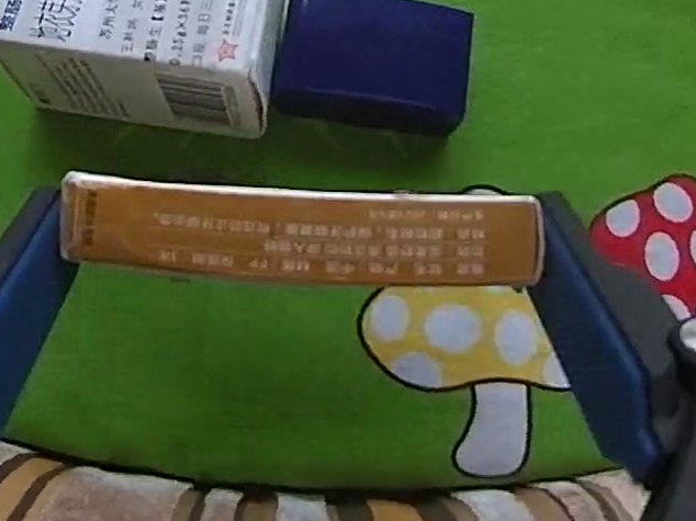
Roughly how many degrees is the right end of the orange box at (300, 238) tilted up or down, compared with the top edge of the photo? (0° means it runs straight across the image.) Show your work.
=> Ends: right (542, 240); left (58, 215)
Result: Down by 3°
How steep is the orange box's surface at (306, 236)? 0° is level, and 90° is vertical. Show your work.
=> Normal (right, down, forward): [0.06, 0.06, -1.00]
Up: [0.05, -0.17, -0.98]
Result: 13°
